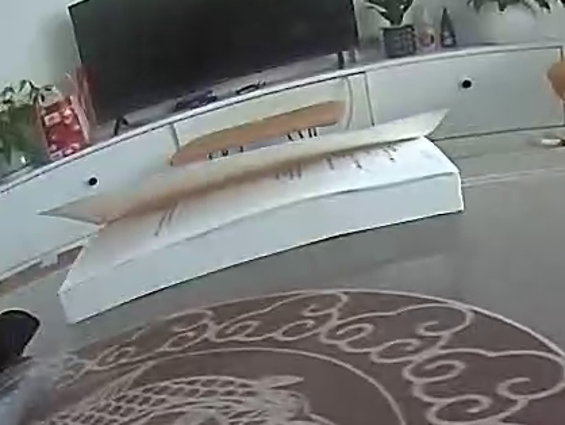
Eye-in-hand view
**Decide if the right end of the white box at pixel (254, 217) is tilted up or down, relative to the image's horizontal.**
Up.

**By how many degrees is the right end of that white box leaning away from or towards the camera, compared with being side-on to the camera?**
Towards the camera by 4°.

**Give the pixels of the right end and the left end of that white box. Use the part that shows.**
(458, 171) and (57, 288)

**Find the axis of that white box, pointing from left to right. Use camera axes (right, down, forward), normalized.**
(0.97, -0.24, -0.04)

